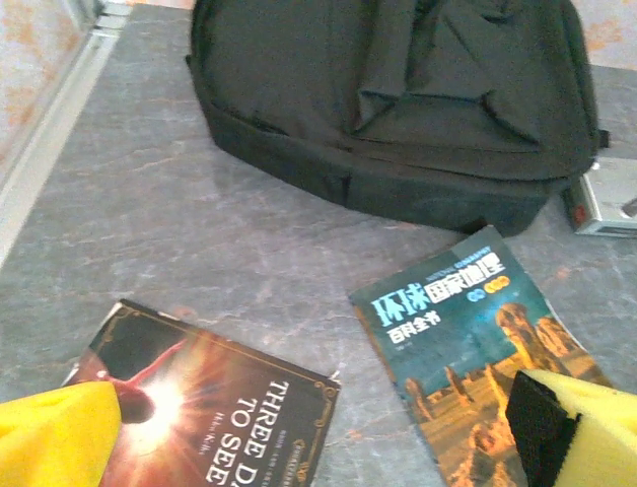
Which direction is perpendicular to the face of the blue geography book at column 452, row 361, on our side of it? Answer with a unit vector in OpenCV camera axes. x=0.00, y=-0.43, z=-0.90
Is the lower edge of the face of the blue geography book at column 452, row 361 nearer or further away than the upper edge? nearer
